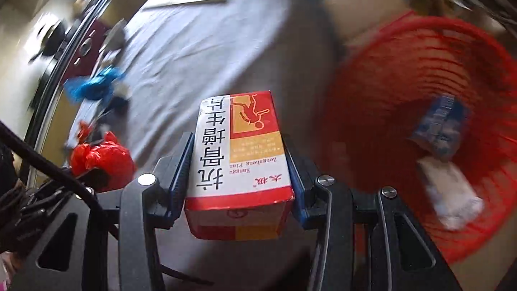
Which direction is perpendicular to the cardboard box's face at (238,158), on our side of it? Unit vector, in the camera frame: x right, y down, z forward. (-0.06, -0.64, -0.77)
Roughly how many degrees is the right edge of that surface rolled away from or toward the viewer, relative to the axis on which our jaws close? 8 deg toward
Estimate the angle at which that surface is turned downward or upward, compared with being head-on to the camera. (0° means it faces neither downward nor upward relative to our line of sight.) 36 deg up
